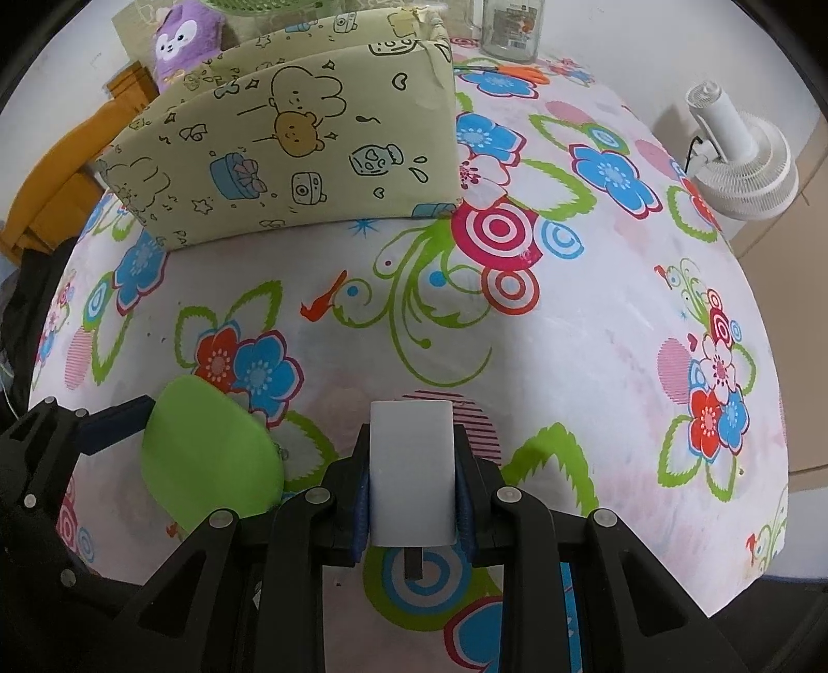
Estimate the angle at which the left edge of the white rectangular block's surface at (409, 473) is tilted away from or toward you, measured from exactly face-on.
away from me by 7°
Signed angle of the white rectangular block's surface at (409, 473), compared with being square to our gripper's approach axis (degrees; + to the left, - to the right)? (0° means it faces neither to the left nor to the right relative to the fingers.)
8
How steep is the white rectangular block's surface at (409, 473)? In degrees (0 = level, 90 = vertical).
4°
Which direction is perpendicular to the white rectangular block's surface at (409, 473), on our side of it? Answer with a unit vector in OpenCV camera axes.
(-0.11, -0.38, -0.92)
